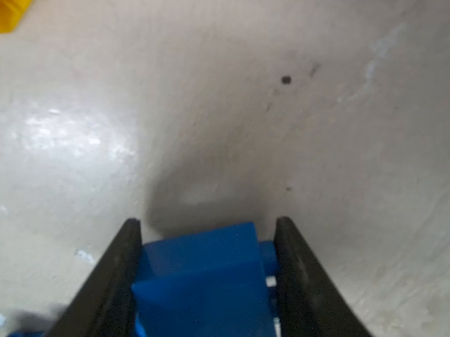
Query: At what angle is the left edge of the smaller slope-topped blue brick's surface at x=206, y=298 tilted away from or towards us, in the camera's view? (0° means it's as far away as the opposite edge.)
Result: towards by 1 degree
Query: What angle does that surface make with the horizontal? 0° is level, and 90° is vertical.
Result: 6 degrees
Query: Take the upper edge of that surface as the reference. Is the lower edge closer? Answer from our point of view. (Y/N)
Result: N
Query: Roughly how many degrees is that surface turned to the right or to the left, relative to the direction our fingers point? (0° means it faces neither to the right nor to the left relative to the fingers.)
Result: right by 2 degrees
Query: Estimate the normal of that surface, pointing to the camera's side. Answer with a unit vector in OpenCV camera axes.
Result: [0.08, 0.37, -0.92]
